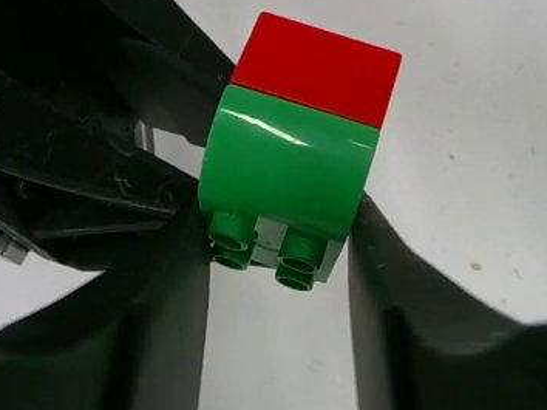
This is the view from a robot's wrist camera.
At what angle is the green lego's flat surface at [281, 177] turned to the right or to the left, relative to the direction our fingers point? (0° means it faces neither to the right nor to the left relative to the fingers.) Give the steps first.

Normal (right, down, forward): x=-0.19, y=0.38, z=-0.91
Fingers: x=0.02, y=-0.84, z=0.55
Result: 10° left

